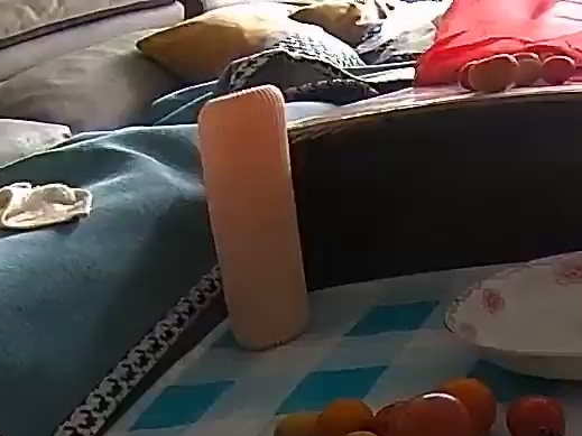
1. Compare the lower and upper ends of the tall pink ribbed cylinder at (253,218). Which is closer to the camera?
The upper end
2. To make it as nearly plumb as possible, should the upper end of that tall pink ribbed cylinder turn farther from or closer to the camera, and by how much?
Turn it farther from the camera by 2°
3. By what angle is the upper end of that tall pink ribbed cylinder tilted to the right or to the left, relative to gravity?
To the right by 3°
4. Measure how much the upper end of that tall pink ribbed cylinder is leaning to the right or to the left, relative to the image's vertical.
To the left by 8°
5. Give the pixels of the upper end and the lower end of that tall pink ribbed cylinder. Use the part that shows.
(238,92) and (276,345)
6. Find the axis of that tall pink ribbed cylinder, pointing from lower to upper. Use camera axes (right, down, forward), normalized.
(-0.19, -0.96, -0.21)
